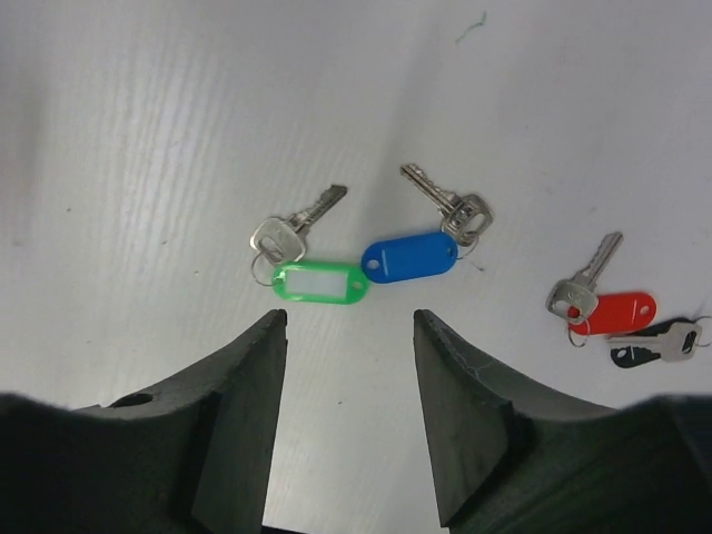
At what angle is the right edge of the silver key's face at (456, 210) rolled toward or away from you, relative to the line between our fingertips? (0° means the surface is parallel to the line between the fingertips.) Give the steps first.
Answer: Normal (right, down, forward): (0.06, 0.31, -0.95)
Line between the fingertips: (1.00, 0.00, 0.01)
Result: 3° away from me
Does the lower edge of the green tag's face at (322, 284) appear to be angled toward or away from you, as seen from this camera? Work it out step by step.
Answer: Normal (right, down, forward): (0.06, 0.37, -0.93)
Result: Away from me
